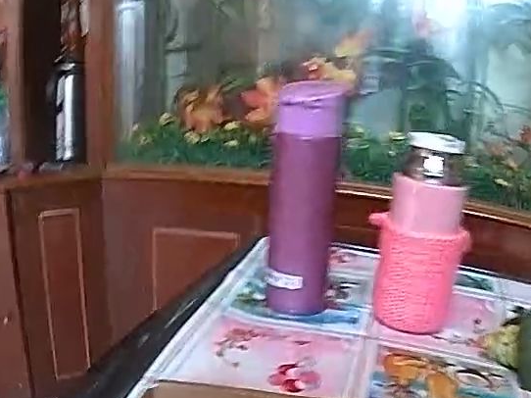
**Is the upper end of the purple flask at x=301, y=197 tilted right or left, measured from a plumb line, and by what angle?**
2 degrees left

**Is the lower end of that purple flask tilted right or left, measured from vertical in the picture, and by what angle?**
2 degrees left

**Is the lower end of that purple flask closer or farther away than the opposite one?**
Farther away

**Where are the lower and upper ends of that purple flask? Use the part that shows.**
x=295, y=316 and x=306, y=80

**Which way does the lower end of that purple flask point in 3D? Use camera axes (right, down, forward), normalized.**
[-0.03, 0.98, 0.19]

